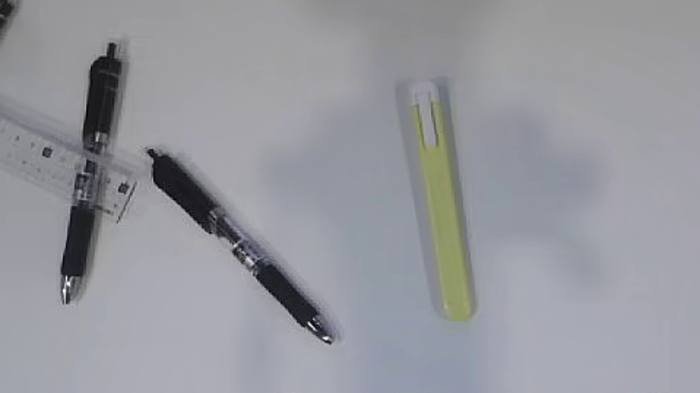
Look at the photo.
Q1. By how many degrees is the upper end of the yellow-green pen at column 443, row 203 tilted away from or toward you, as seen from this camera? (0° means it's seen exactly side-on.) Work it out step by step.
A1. Ends: upper column 424, row 81; lower column 461, row 320
Axis, lower to upper (right, down, forward): [-0.14, -0.98, 0.17]
Result: 9 deg away.

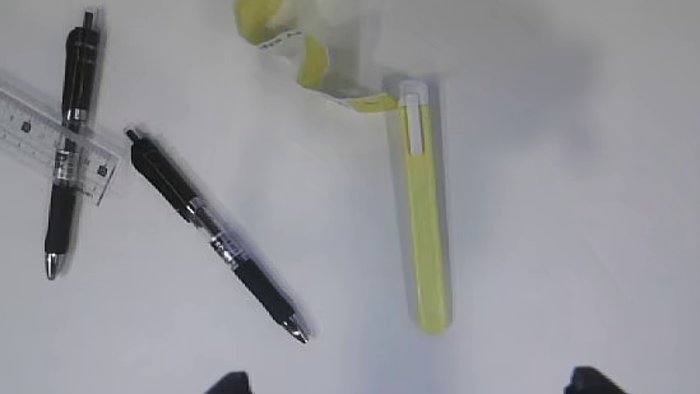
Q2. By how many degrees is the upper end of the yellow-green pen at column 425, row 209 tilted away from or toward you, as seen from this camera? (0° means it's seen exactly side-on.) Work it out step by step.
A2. Ends: upper column 414, row 80; lower column 435, row 333
Axis, lower to upper (right, down, forward): [-0.10, -0.99, -0.03]
Result: 4 deg toward.

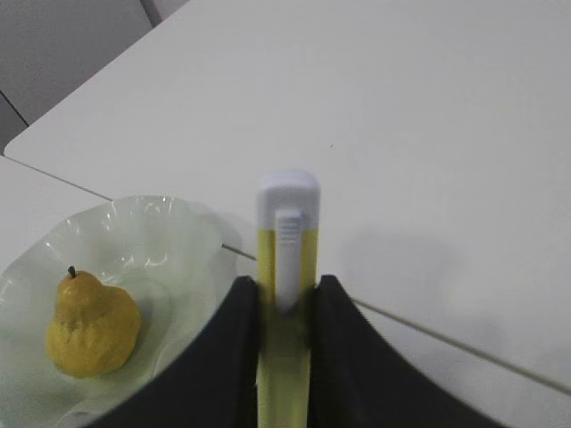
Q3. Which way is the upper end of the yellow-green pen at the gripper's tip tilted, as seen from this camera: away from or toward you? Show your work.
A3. Ends: upper column 284, row 171; lower column 285, row 427
Axis, lower to upper (right, down, forward): [0.00, -0.94, -0.35]
Result: Toward.

